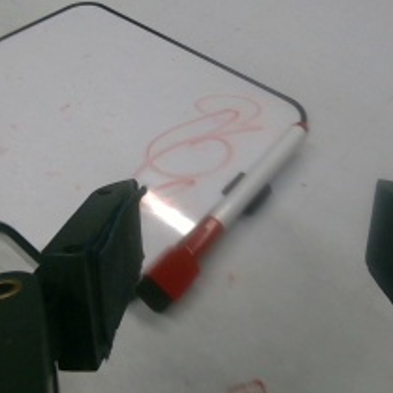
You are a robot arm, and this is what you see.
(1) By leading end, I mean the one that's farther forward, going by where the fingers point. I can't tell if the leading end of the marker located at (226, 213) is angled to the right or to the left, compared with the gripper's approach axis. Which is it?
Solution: right
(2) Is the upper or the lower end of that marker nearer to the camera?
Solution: lower
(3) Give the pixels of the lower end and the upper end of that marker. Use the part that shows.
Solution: (146, 303) and (306, 123)
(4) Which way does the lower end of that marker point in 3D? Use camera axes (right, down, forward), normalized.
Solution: [-0.61, 0.62, -0.50]
